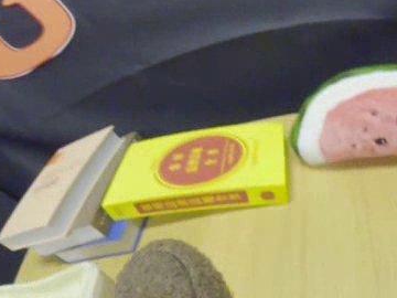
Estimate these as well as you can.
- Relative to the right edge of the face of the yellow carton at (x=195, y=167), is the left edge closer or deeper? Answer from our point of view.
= deeper
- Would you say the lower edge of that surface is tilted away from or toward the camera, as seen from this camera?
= toward
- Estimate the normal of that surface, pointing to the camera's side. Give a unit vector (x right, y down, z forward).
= [-0.27, -0.78, -0.57]
